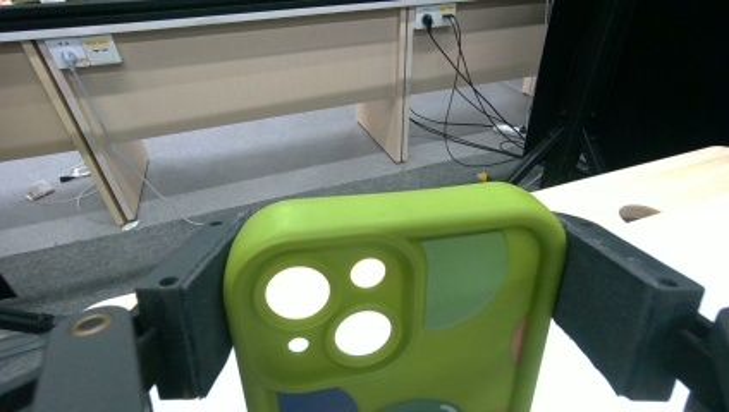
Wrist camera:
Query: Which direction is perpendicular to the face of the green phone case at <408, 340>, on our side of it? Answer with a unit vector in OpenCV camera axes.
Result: x=0.15, y=0.33, z=-0.93
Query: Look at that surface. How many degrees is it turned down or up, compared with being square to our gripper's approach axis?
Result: down by 2 degrees
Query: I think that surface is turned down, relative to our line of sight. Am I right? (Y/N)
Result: Y
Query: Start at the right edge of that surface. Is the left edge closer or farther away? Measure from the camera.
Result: closer
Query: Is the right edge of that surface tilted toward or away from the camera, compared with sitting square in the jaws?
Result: away
